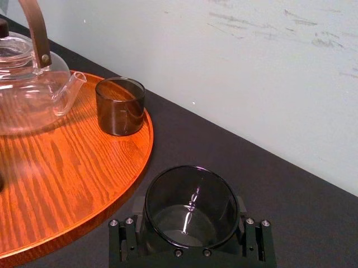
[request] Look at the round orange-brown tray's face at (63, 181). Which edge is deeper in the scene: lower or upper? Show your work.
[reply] Normal (right, down, forward): x=0.17, y=-0.77, z=-0.61
Result: Upper.
